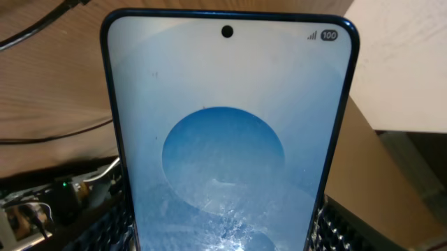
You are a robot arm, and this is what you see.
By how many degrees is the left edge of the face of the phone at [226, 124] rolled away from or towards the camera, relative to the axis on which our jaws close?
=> away by 1 deg
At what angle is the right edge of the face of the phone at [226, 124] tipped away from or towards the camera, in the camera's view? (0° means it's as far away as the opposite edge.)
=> towards by 1 deg
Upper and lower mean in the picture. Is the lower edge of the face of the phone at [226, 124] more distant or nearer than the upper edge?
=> more distant
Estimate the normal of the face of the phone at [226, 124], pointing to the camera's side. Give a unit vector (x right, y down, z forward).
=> (-0.03, 0.36, -0.93)
